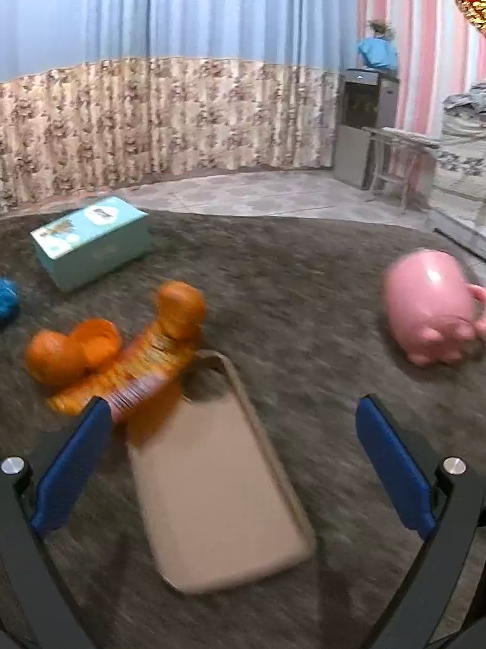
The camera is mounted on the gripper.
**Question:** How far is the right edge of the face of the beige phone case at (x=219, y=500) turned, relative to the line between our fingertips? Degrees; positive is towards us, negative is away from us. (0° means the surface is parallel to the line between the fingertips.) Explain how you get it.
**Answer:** Normal (right, down, forward): (0.05, -0.77, -0.64)
Line between the fingertips: (1.00, 0.00, 0.04)
Result: -2

